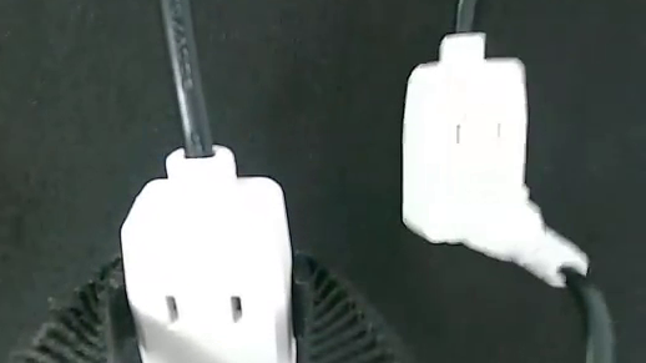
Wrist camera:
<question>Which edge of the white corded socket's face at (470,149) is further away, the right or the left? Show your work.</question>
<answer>Normal (right, down, forward): [0.13, 0.07, -0.99]
Result: right</answer>
